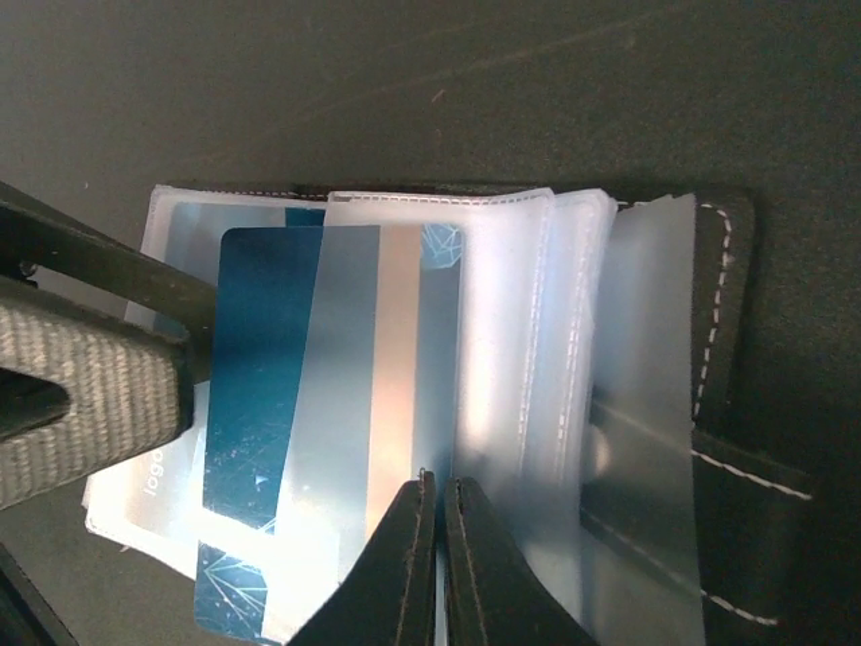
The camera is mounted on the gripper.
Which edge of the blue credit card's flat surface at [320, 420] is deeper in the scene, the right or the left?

Left

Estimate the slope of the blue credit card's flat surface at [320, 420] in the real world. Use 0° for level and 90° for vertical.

8°

